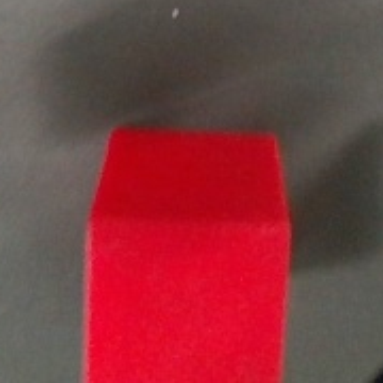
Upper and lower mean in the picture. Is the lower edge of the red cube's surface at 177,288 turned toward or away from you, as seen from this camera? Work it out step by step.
Normal (right, down, forward): (0.00, 0.48, -0.88)
Result: away

